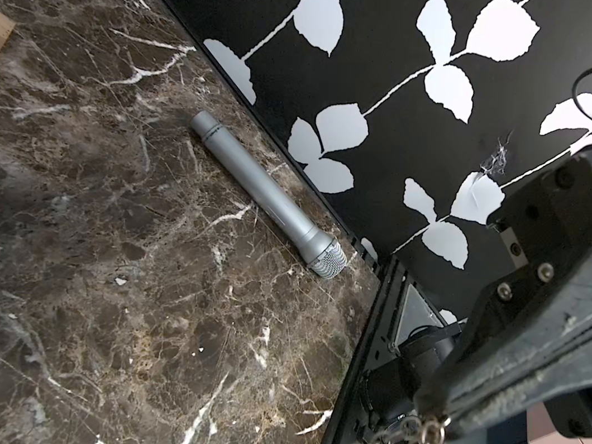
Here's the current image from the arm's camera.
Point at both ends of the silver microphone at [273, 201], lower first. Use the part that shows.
[339, 272] and [195, 115]
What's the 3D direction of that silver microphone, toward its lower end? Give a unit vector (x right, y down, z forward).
(0.68, 0.74, -0.02)
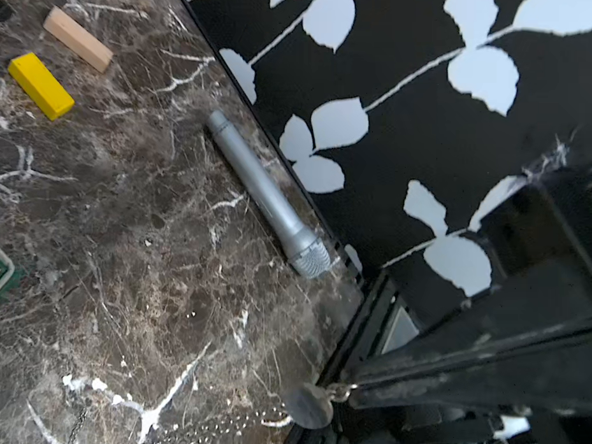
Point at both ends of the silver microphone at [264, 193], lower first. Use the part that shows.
[319, 274] and [211, 113]
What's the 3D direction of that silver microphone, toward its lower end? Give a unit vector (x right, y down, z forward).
(0.57, 0.82, 0.02)
